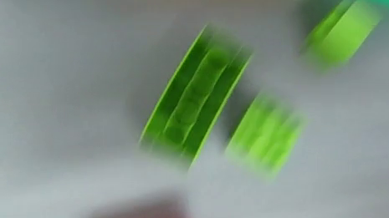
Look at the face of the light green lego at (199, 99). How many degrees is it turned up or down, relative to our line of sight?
9 degrees up
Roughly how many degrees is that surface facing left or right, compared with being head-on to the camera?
8 degrees right
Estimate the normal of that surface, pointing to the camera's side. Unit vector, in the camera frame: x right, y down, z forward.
(0.12, -0.13, -0.98)
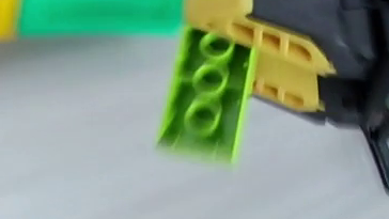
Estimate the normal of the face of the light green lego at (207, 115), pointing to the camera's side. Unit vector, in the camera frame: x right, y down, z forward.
(-0.14, -0.23, -0.96)
